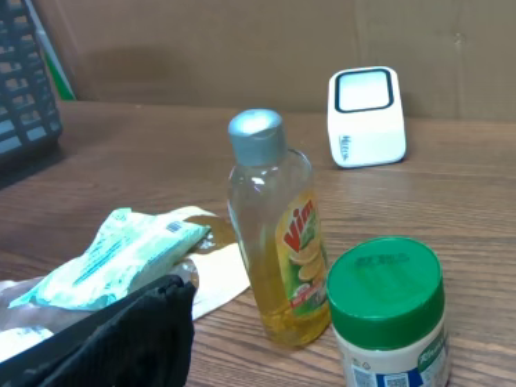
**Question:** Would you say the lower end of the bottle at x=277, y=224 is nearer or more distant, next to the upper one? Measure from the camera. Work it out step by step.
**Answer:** Ends: lower x=300, y=346; upper x=255, y=109
Axis, upper to lower (right, down, forward): x=0.19, y=0.91, z=0.36
Result: more distant

